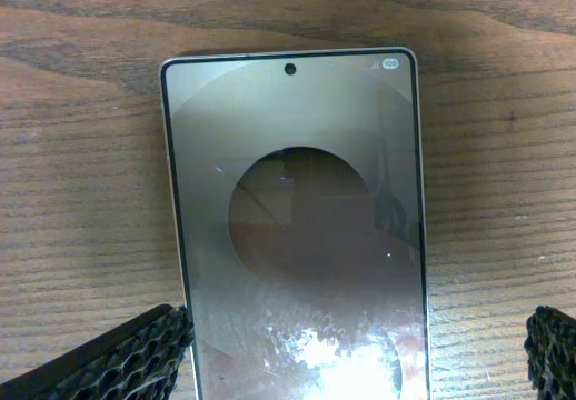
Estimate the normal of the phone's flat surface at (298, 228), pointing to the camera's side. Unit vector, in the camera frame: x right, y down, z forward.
(-0.07, 0.11, -0.99)
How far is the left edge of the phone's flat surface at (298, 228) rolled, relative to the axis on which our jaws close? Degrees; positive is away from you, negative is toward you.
-7
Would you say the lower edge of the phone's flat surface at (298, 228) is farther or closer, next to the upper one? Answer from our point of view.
Farther.
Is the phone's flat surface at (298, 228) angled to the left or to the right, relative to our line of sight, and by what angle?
2 deg left.
